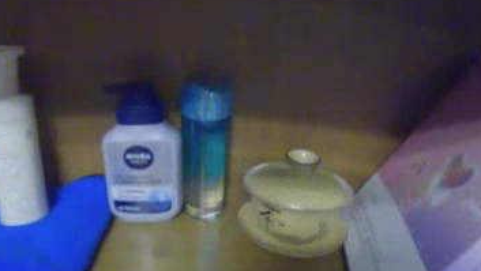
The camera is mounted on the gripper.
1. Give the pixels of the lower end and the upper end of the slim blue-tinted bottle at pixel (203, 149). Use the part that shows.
(202, 218) and (205, 81)
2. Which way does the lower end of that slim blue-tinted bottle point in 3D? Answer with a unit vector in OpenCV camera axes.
x=-0.07, y=0.91, z=0.40
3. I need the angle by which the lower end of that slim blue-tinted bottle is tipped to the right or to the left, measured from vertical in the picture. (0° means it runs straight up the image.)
to the left by 1 degree
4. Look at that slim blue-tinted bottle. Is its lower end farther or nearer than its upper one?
farther
